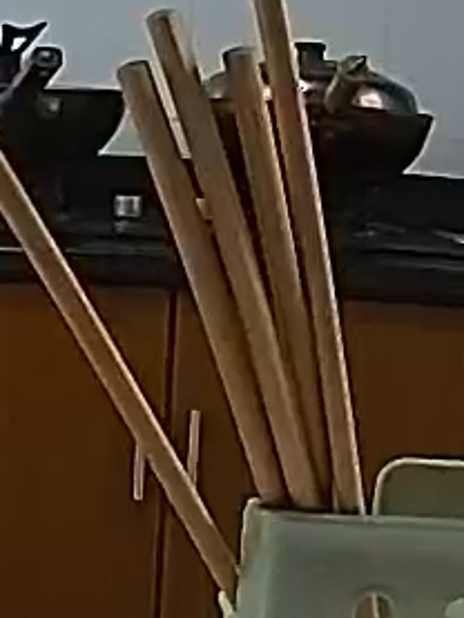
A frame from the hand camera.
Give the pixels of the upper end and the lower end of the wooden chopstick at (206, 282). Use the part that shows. (131, 61) and (276, 506)
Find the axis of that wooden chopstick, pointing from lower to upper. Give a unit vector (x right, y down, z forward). (-0.26, -0.87, -0.42)
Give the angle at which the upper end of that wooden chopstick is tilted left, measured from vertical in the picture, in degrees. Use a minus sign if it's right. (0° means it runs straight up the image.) 18
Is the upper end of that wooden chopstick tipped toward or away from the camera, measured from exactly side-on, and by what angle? Toward the camera by 24°
